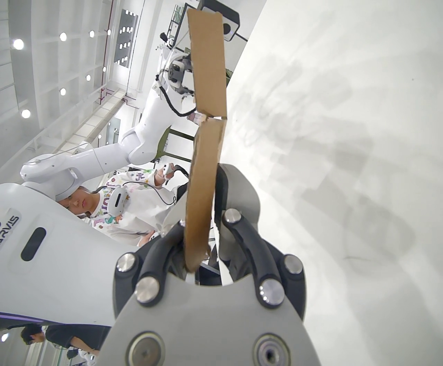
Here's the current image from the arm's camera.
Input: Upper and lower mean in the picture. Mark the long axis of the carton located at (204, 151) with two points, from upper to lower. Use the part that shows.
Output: (217, 12) and (195, 271)
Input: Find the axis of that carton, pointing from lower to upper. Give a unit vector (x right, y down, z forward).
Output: (0.08, -1.00, -0.04)
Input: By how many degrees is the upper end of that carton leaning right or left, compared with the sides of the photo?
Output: 5 degrees right
